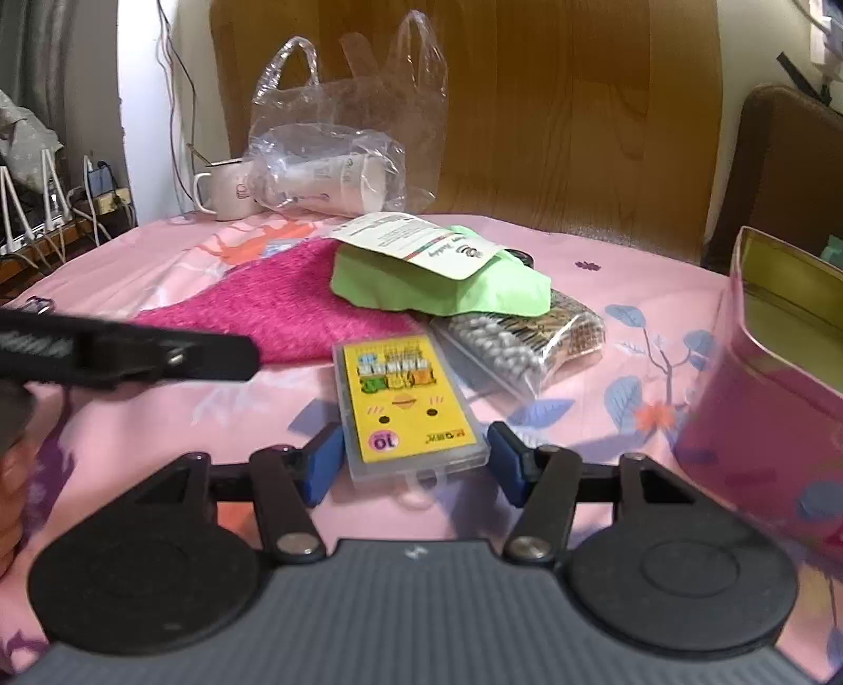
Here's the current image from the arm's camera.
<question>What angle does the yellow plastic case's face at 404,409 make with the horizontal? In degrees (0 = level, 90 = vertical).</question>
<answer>5 degrees</answer>
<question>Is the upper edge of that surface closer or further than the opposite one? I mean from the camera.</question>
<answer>Further</answer>
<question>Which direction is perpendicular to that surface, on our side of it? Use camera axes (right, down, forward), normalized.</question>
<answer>x=-0.03, y=-0.78, z=-0.62</answer>
